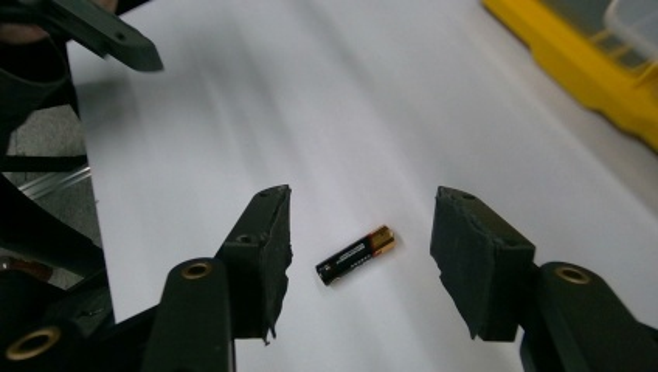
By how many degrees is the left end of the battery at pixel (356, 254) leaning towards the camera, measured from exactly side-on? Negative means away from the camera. 2
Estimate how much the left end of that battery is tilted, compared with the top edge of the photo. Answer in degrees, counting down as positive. 30
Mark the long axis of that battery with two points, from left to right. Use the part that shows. (319, 276) and (393, 233)
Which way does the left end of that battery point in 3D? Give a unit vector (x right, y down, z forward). [-0.87, 0.49, -0.06]
